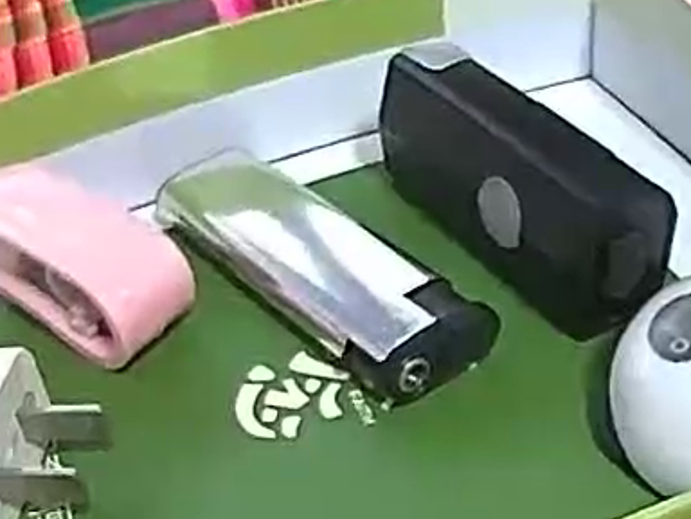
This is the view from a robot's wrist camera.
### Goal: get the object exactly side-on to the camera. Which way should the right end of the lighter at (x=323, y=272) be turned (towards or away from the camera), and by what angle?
Turn it away from the camera by 45 degrees.

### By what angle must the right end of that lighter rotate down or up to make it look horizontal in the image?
Turn it up by 38 degrees.

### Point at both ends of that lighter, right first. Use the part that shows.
(x=465, y=384) and (x=181, y=161)

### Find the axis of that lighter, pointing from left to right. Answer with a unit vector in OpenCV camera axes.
[0.58, 0.44, -0.68]

